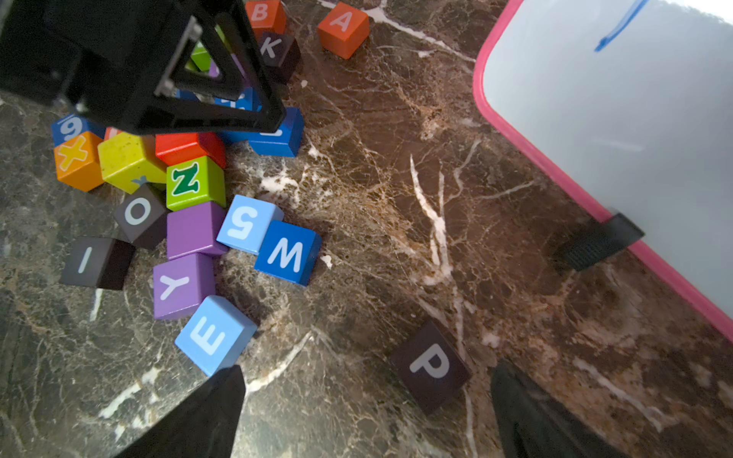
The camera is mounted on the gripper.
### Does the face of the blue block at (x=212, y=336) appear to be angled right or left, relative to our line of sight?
left

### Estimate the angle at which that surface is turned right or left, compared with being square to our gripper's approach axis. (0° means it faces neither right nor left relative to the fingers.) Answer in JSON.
{"direction": "left", "degrees": 8}

